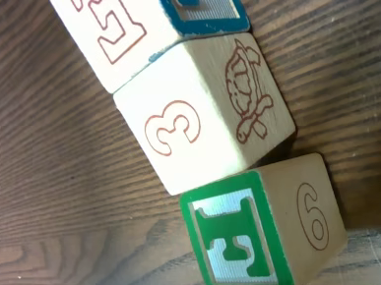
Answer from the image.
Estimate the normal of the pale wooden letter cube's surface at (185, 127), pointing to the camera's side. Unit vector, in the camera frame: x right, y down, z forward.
(-0.62, 0.30, -0.72)
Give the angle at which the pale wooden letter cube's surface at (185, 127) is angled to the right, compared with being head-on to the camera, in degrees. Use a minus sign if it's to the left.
-41
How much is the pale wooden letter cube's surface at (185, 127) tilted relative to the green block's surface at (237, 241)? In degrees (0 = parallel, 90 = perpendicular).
11°
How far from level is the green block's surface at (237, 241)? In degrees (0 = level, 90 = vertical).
13°
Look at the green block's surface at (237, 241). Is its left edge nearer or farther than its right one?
Farther
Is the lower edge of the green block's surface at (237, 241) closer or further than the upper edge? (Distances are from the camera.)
Further
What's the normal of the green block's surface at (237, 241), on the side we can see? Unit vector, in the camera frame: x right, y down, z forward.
(-0.71, 0.14, -0.69)
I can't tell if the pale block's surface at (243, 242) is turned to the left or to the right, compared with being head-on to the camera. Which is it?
Left
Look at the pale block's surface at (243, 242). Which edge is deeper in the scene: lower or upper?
Lower
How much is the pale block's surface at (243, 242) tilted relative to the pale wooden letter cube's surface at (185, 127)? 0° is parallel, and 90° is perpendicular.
10°
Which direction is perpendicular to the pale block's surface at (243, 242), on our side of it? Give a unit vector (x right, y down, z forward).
(-0.70, 0.14, -0.70)
